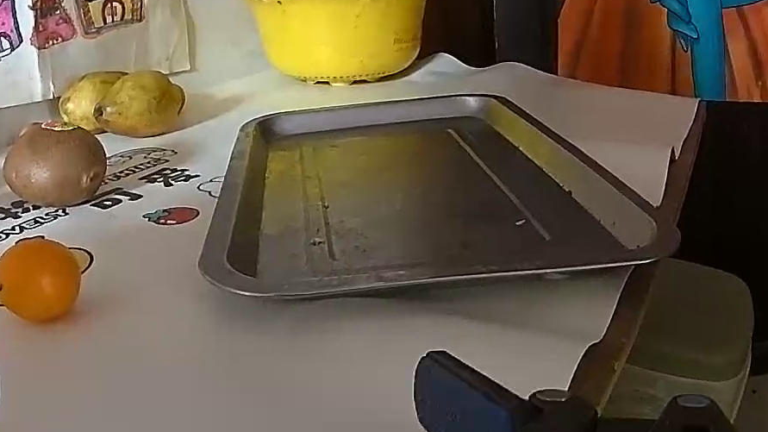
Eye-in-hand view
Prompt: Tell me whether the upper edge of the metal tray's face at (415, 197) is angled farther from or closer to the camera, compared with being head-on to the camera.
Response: Farther.

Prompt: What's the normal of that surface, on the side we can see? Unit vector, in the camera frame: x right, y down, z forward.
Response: [-0.04, -0.92, -0.39]

